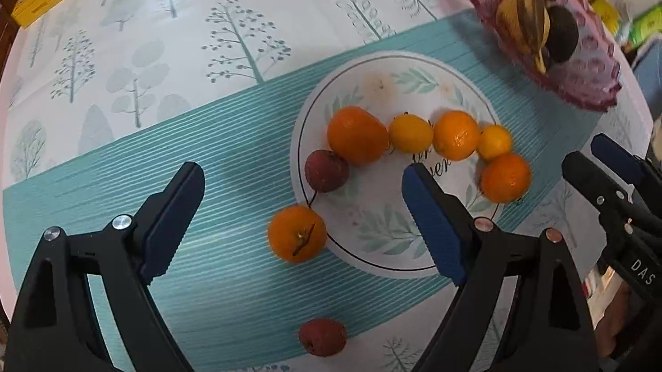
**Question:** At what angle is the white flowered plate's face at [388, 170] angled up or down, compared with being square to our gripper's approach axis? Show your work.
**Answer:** Normal (right, down, forward): [0.07, -0.17, -0.98]
Fingers: [-0.11, -0.57, 0.81]
Result: up by 44°

